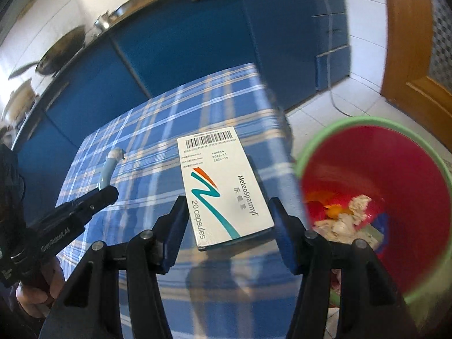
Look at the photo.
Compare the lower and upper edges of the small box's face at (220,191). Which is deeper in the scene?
Upper.
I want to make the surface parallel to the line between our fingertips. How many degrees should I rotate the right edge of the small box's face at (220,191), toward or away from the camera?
Turn it away from the camera by 4 degrees.
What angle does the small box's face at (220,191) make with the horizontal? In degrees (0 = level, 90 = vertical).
15 degrees.
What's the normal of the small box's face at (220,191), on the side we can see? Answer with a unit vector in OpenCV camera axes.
[-0.07, -0.56, -0.83]
